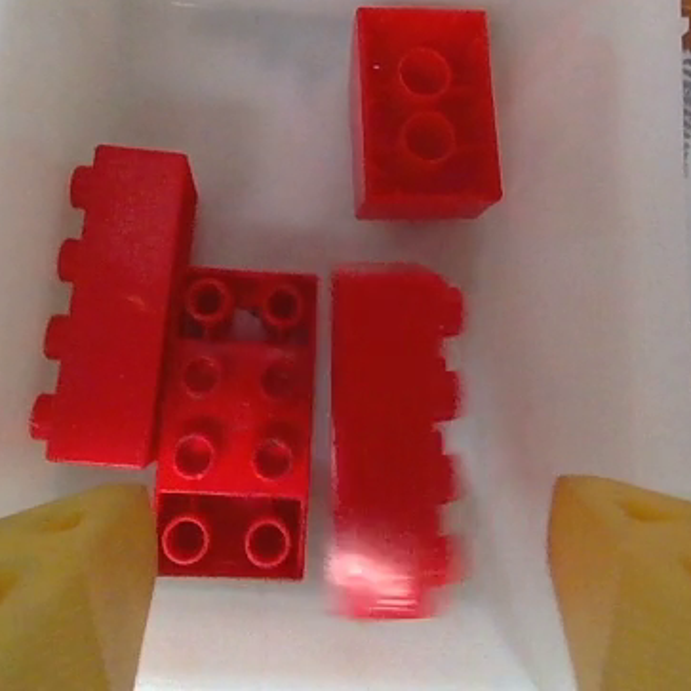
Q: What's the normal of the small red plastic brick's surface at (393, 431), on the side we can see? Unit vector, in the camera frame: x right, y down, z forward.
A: (0.12, -0.11, -0.99)
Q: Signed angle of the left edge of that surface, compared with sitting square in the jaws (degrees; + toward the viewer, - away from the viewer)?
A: 7
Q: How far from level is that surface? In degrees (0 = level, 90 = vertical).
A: 2 degrees.
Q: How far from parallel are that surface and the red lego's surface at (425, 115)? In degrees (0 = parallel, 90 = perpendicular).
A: 4 degrees.
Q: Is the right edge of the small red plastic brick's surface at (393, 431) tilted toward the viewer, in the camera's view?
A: No.
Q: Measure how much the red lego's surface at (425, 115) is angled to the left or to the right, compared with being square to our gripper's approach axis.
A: 4 degrees to the right.
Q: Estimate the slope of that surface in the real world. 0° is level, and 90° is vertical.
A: 4 degrees.
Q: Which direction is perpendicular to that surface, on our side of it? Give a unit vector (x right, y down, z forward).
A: (0.05, -0.07, -1.00)
